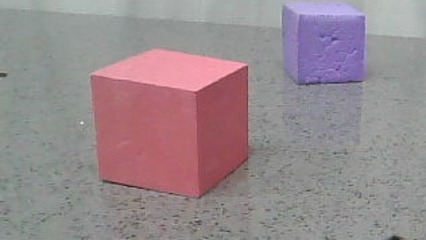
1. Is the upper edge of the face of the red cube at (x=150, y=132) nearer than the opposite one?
yep
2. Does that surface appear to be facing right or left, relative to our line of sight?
left
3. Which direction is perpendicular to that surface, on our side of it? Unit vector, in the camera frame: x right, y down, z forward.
[-0.48, 0.32, -0.82]
